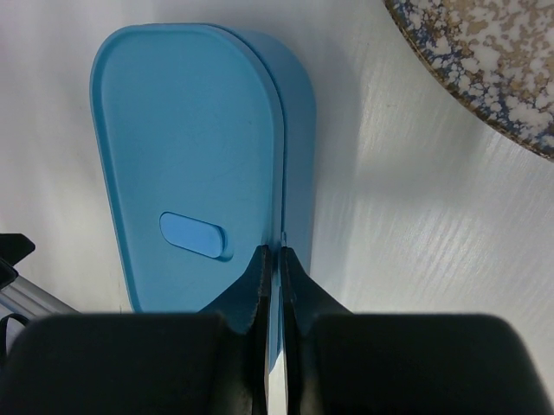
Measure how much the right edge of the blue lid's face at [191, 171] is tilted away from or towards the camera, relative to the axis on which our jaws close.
towards by 28°
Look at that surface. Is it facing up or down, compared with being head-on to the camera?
down
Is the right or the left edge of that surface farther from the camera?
left
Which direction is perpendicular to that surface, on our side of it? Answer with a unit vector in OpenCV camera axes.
[-0.48, 0.36, -0.80]
